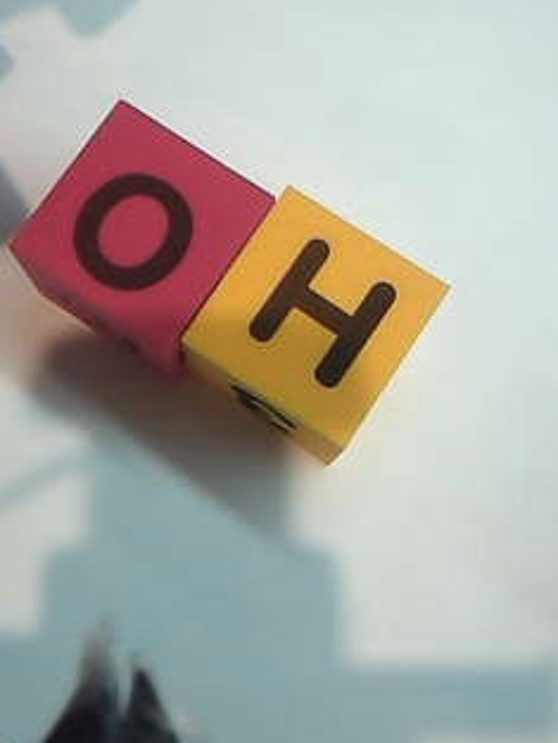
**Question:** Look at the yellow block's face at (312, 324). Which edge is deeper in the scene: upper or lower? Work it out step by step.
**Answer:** Normal (right, down, forward): [0.03, -0.16, -0.99]
Result: upper

